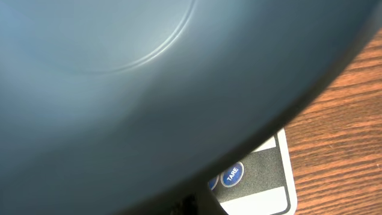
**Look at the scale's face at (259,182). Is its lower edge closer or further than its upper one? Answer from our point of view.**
further

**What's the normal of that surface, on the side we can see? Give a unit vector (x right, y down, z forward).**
[0.07, 0.08, -1.00]

